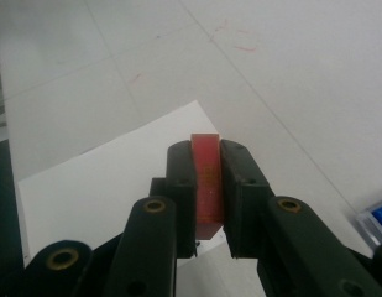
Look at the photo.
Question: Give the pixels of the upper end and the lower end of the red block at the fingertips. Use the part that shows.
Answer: (205, 133) and (211, 239)

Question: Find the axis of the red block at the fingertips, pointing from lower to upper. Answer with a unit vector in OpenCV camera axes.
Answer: x=-0.02, y=-0.85, z=0.53

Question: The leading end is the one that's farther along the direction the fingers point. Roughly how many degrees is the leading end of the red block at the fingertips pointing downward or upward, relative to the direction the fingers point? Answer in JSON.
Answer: {"direction": "up", "degrees": 40}

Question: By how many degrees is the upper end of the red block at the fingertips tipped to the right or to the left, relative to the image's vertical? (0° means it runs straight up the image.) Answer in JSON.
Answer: {"direction": "left", "degrees": 3}

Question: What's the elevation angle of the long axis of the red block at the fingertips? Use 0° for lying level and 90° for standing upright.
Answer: 2 deg

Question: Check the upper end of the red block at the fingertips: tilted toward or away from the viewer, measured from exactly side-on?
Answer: away

